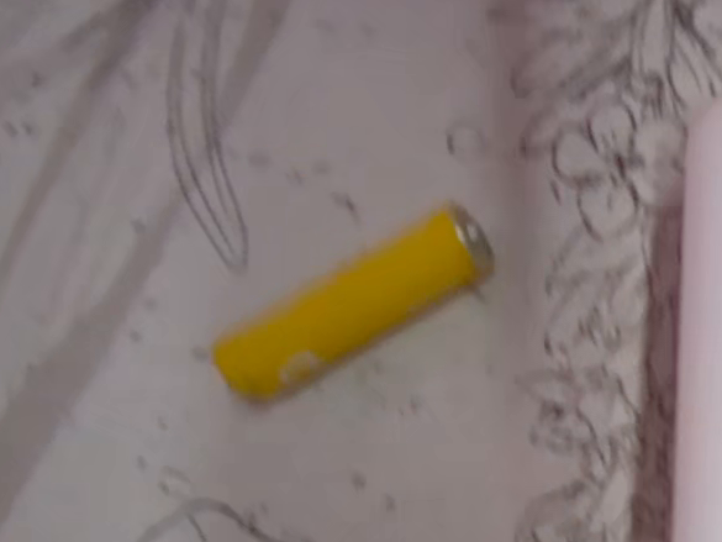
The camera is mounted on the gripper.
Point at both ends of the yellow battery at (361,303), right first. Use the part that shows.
(482,231) and (228,382)

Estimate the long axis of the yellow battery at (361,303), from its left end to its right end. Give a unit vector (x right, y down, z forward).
x=0.77, y=-0.53, z=-0.36

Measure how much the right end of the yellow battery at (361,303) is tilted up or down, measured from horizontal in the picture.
31° up

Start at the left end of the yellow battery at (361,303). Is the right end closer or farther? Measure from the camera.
closer

